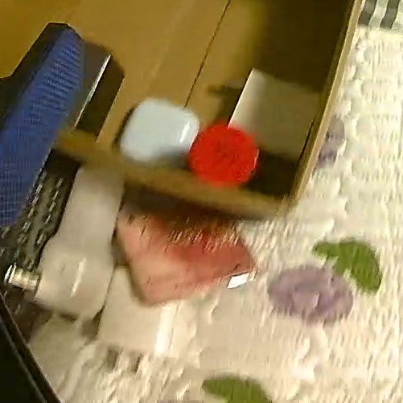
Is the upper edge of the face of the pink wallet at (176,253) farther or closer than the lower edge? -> Farther.
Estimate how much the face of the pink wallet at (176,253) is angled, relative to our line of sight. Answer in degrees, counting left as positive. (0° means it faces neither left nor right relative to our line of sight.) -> 5
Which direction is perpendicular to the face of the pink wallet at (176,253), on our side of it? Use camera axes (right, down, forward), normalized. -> x=-0.03, y=-0.61, z=-0.79
